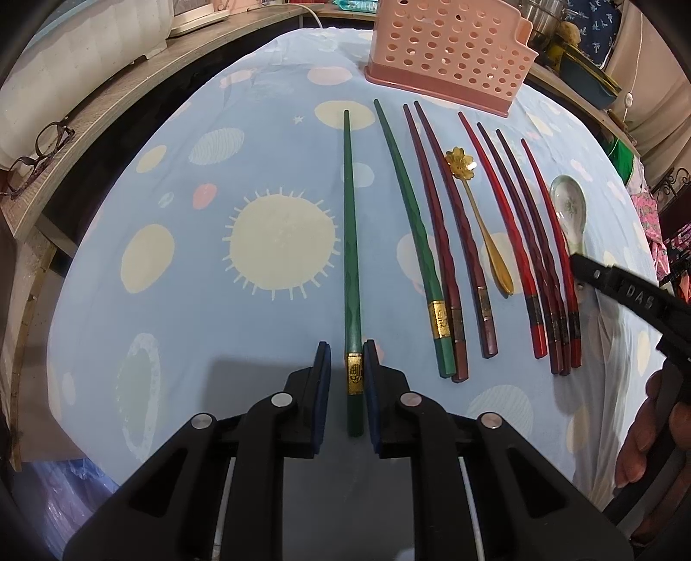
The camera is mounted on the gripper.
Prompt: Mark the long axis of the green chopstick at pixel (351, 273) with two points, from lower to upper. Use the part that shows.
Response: (355, 437) and (345, 110)

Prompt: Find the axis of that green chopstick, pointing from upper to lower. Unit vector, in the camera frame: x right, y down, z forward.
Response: (0.02, 0.92, -0.38)

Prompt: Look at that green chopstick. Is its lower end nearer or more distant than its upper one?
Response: Nearer.

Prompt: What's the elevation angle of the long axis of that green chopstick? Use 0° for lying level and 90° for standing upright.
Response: 0 degrees.

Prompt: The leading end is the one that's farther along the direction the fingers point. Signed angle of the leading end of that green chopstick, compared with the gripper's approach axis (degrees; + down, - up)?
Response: -52

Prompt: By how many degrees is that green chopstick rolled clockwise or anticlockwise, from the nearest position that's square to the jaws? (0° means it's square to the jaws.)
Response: Anticlockwise by 2 degrees.

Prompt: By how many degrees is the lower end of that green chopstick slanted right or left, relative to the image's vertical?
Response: Right by 2 degrees.

